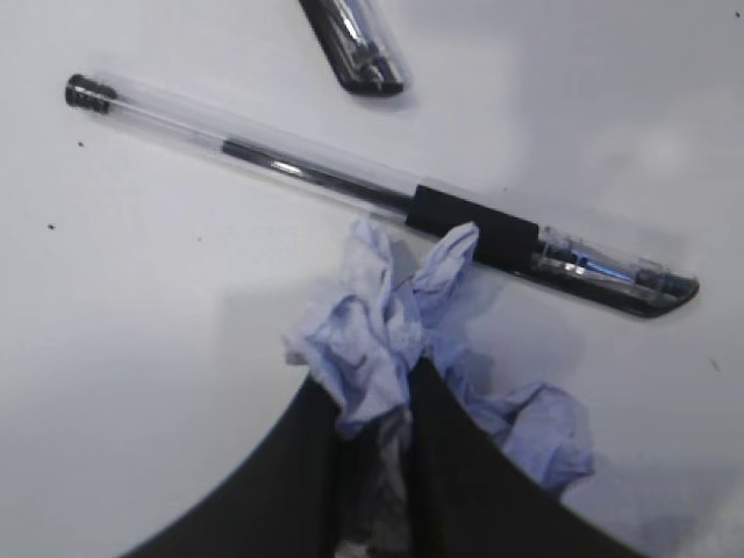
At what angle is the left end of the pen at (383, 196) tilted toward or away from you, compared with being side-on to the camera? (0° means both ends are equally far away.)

7° away

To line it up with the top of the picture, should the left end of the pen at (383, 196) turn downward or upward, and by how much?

Turn it 20° down

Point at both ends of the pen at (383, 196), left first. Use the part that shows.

(67, 80) and (690, 307)

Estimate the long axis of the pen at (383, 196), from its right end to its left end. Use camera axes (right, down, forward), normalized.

[-0.93, -0.35, 0.06]

